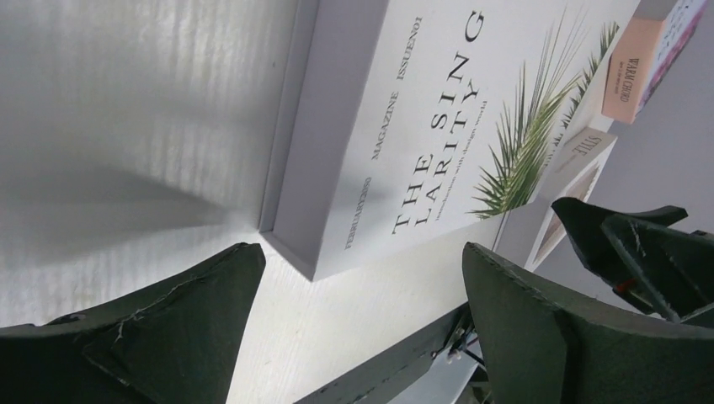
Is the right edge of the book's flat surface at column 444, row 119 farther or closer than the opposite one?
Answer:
Farther
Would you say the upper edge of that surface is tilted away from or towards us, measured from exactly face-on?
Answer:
Towards
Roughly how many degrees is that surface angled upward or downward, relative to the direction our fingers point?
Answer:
Up by 11°
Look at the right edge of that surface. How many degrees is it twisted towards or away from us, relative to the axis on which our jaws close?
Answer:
Away by 43°
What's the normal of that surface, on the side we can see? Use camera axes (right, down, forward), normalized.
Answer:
(0.68, 0.46, -0.58)
